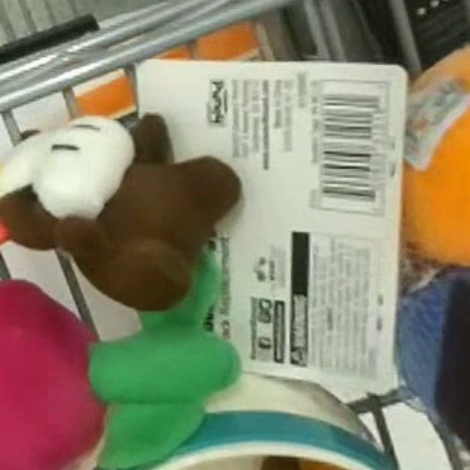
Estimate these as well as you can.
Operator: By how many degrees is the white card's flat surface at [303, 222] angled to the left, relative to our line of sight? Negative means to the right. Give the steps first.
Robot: Normal (right, down, forward): (-0.31, 0.36, -0.88)
Result: 16
